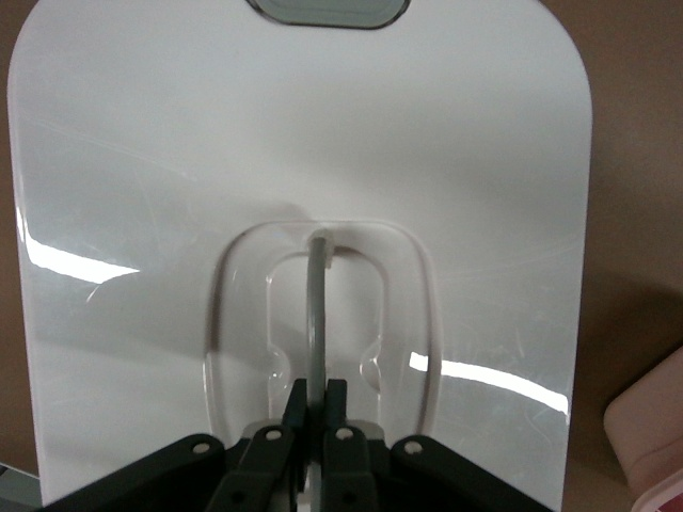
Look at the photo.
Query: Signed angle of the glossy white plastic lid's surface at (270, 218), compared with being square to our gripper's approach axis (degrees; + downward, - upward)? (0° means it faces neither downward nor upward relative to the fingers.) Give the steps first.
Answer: Normal (right, down, forward): (0.03, 0.11, -0.99)
Fingers: (0.01, -0.08, 1.00)
Result: 2
